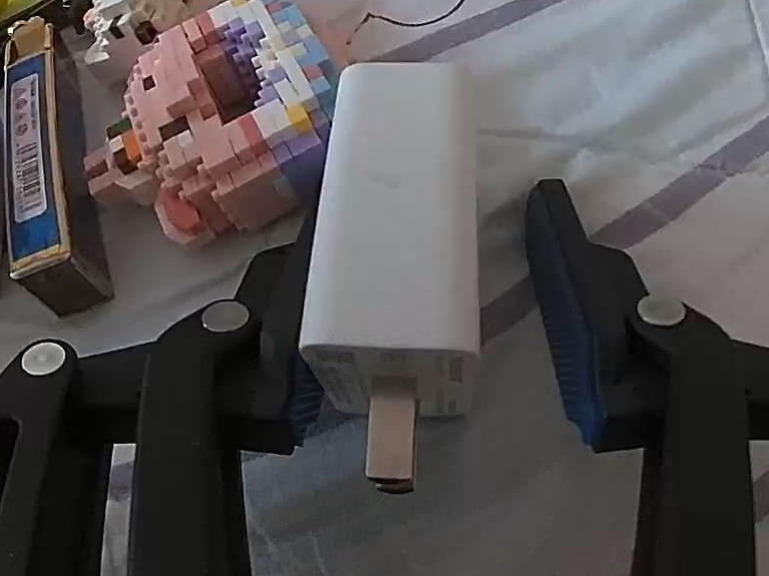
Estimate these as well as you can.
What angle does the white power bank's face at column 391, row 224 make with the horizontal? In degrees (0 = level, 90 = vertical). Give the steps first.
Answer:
Normal (right, down, forward): [-0.08, -0.44, -0.89]
Up: [-0.11, -0.40, -0.91]
Result: 3 degrees
